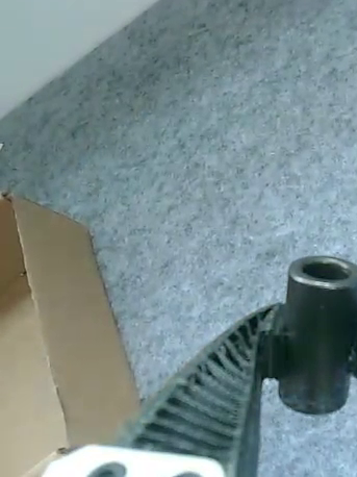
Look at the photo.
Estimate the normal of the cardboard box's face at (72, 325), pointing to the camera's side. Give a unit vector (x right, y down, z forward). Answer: x=0.73, y=-0.60, z=-0.33
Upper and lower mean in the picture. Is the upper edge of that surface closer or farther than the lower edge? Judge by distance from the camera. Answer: farther
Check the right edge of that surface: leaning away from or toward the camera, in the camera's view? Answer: away from the camera
